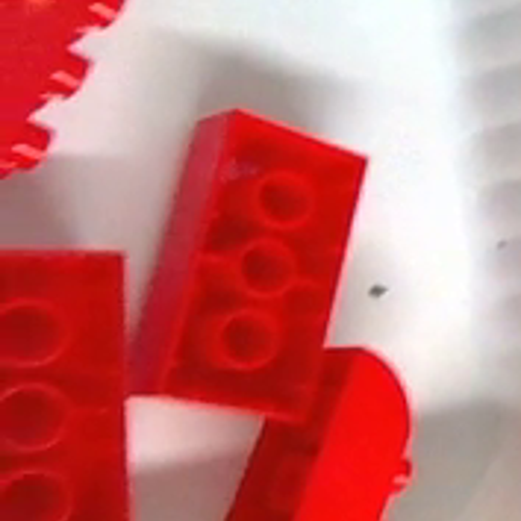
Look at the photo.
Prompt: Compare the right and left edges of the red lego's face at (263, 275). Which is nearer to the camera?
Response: The left edge.

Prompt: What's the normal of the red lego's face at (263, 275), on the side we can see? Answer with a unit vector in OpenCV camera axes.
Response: (0.31, -0.08, -0.95)

